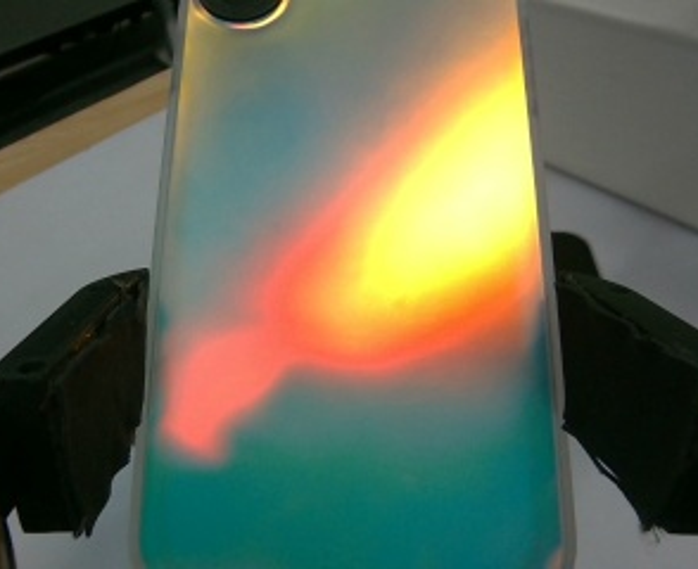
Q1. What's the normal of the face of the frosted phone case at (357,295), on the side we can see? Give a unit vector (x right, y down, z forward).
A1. x=0.07, y=-0.20, z=-0.98

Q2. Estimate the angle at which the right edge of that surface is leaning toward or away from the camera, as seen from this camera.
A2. away from the camera by 5°

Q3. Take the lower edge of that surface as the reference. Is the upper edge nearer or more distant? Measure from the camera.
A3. more distant

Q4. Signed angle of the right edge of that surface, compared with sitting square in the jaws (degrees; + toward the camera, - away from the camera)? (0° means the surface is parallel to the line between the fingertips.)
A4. 1

